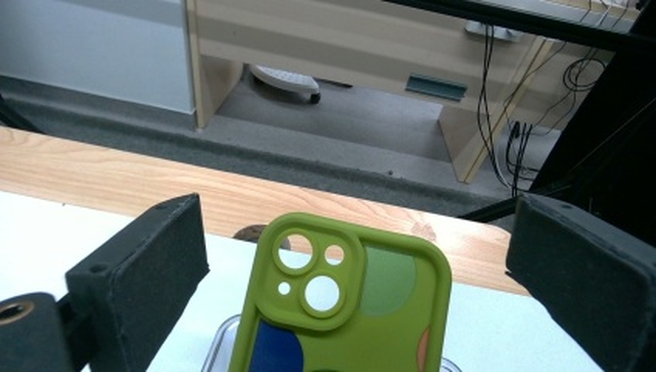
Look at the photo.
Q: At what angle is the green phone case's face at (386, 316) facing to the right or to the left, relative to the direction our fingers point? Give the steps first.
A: Normal (right, down, forward): x=0.06, y=-0.19, z=-0.98
Fingers: x=-0.01, y=-0.31, z=0.95
Result: right by 3°
